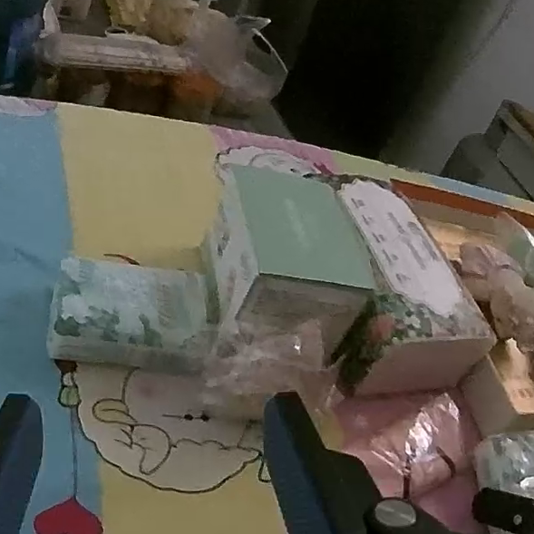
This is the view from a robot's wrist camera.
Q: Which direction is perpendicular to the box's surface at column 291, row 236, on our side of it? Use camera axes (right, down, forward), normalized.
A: [0.34, -0.70, -0.63]
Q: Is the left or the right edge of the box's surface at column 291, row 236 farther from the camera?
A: Right
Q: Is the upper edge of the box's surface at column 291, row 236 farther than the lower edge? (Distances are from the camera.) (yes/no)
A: Yes
